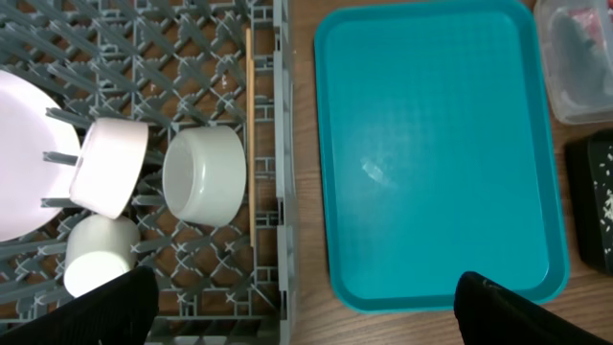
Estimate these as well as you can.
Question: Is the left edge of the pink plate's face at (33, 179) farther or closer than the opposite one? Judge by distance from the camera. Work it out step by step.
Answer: Normal (right, down, forward): x=0.77, y=-0.15, z=-0.62
Result: closer

